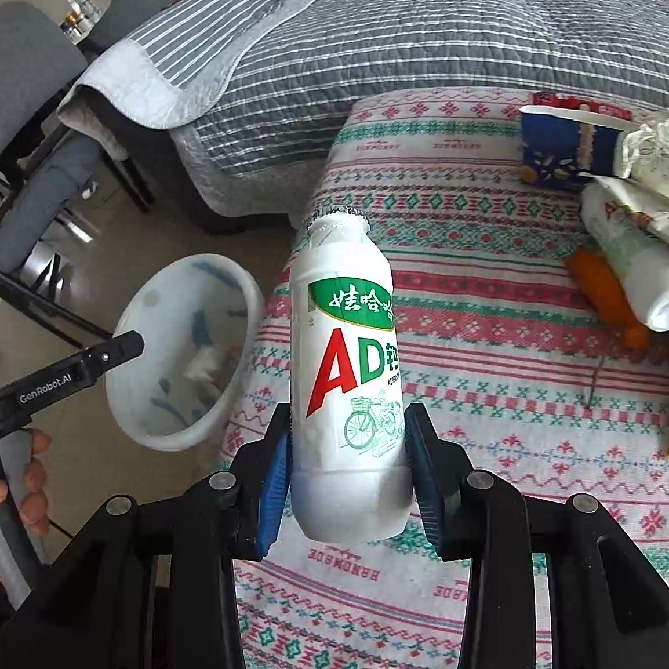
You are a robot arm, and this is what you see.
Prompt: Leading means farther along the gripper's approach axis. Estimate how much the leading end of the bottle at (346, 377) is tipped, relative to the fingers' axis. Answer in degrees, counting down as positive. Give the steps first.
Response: Ends: upper (337, 210); lower (357, 542)
Axis, lower to upper (right, down, forward): [-0.04, -0.95, 0.32]
Fingers: [0.04, -0.29, 0.96]
Result: -55

